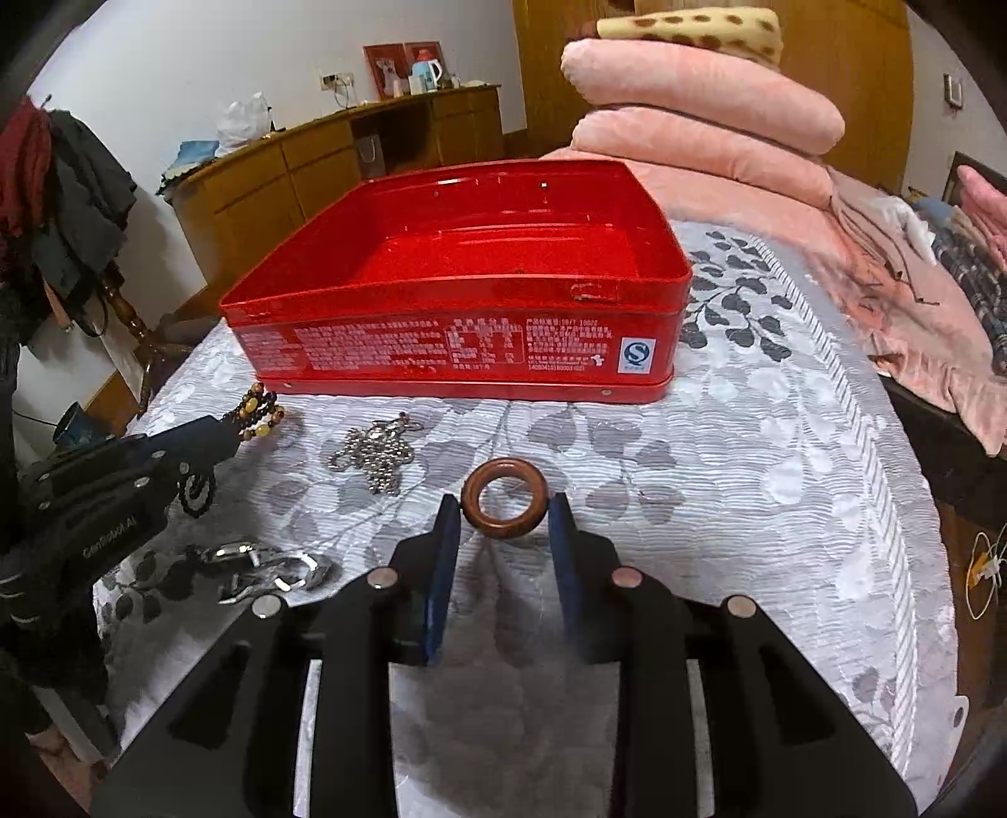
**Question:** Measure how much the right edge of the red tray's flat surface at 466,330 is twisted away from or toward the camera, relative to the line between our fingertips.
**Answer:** 7° toward.

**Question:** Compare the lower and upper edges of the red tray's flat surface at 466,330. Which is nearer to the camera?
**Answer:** Upper.

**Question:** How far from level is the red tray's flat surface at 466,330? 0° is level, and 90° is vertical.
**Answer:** 89°.

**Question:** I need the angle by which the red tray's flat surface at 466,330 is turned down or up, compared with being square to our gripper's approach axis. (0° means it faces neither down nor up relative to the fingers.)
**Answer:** 34° down.

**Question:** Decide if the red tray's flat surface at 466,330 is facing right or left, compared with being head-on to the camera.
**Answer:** Left.

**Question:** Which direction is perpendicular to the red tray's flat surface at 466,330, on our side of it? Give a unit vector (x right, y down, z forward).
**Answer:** x=-0.13, y=0.74, z=-0.66

